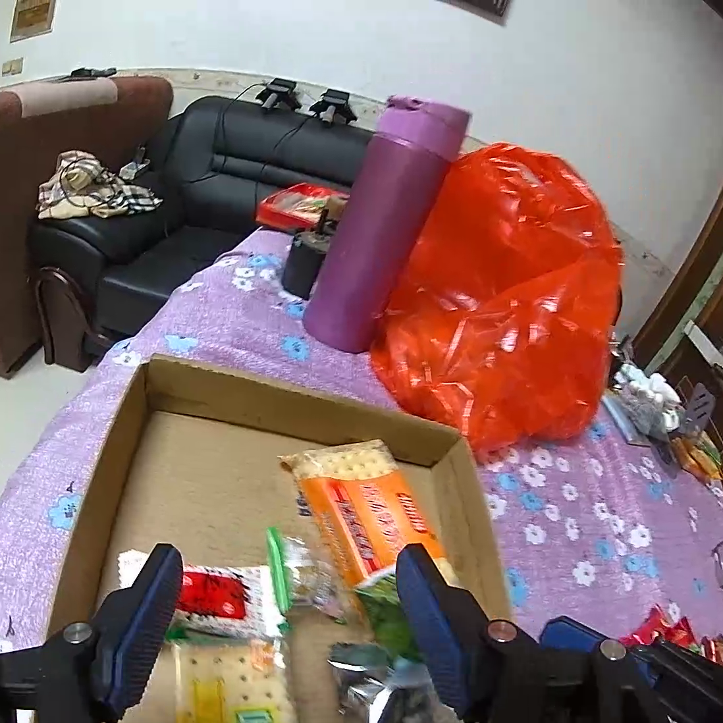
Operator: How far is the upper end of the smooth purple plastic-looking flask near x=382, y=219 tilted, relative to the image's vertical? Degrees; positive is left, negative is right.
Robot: -24
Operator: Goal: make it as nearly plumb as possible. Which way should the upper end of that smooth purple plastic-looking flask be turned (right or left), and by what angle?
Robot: Turn it 1 degree left
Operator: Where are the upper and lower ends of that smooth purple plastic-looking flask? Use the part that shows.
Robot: x=435, y=97 and x=327, y=344
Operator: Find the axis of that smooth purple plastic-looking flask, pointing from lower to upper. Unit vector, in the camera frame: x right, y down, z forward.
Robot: (0.40, -0.81, -0.42)
